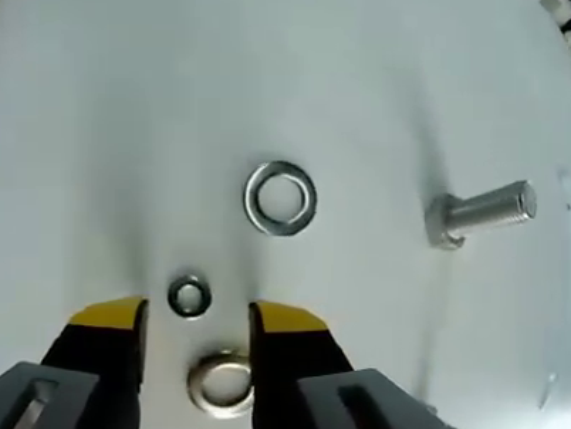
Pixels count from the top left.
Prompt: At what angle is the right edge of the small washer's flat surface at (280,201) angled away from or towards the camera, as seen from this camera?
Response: Away by 16 degrees

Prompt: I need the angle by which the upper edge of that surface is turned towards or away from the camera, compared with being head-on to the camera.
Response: Away by 11 degrees

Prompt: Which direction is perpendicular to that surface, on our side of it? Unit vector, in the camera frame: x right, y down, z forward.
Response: [0.28, -0.13, -0.95]

